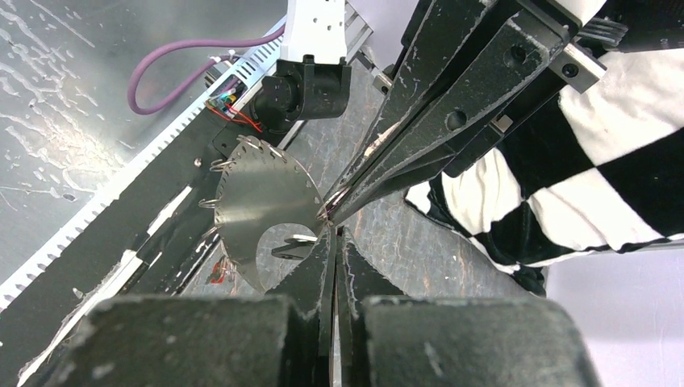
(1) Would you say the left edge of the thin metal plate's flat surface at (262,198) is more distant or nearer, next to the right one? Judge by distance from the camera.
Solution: more distant
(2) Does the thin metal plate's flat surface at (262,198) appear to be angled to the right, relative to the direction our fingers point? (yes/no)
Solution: no
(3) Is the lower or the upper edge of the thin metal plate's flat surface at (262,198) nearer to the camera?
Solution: the upper edge
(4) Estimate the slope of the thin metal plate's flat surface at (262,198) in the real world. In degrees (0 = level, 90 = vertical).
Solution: 69°
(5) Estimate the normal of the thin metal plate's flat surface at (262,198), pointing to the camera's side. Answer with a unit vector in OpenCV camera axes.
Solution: (-0.47, 0.22, -0.85)
